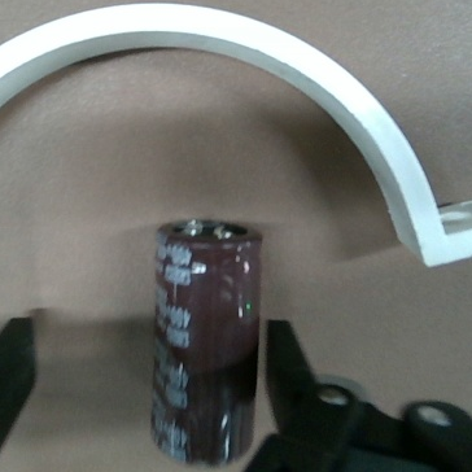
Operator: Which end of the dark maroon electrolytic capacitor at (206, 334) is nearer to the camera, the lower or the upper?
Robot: Upper.
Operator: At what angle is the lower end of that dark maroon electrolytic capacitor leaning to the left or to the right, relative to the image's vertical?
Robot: 5° left.
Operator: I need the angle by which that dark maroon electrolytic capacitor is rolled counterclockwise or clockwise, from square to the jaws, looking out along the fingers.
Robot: 5° CW.
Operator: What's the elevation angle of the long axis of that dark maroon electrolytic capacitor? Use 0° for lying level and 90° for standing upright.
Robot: 1°.
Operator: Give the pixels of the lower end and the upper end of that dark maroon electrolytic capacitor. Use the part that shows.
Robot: (195, 464) and (215, 221)
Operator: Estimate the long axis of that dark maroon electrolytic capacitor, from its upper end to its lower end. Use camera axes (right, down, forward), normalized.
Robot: [-0.09, 0.97, 0.21]
